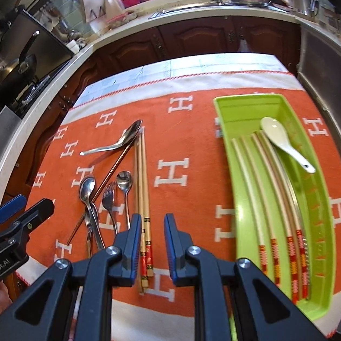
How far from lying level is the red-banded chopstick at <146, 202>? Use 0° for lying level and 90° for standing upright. 1°
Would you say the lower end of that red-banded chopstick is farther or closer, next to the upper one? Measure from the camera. closer
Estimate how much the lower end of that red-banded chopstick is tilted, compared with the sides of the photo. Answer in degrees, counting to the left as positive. -3
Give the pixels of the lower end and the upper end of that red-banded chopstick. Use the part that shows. <150, 277> and <142, 127>
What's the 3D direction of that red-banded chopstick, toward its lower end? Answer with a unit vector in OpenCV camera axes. [0.12, 0.84, -0.53]
